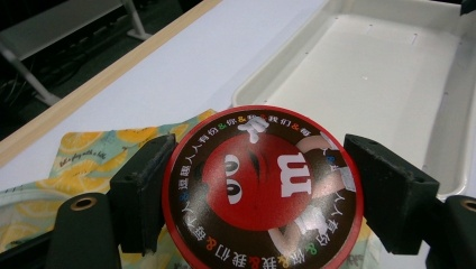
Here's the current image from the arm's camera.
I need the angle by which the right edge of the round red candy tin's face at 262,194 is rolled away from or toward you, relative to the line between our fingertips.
0 degrees
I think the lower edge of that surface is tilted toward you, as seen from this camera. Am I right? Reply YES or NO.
YES
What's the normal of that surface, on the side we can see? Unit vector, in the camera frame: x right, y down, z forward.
[0.00, -0.48, -0.88]
